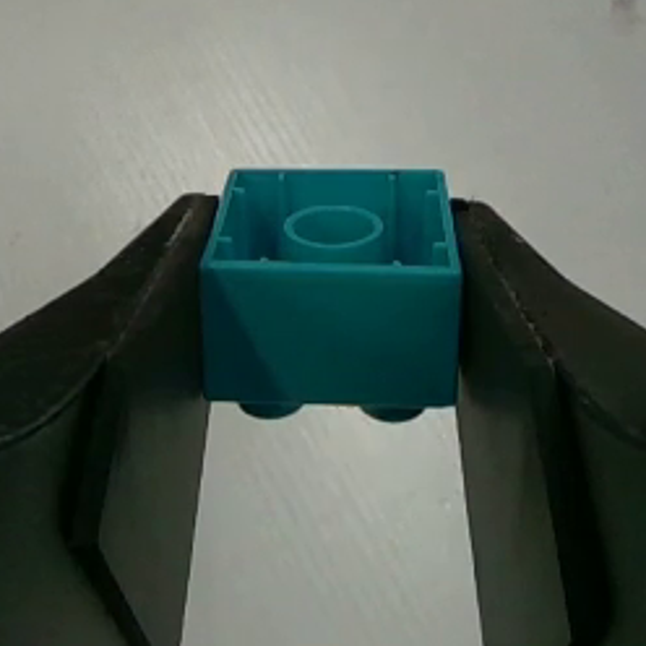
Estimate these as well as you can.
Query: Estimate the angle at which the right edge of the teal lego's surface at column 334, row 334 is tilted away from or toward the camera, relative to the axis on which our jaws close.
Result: 2° toward
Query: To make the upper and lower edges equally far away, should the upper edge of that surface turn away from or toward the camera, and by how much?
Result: Turn it 30° away from the camera
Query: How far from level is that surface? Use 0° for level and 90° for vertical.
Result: 52°
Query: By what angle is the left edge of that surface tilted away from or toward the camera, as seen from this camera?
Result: 3° away
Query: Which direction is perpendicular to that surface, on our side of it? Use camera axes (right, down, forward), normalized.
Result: x=-0.06, y=0.50, z=-0.87
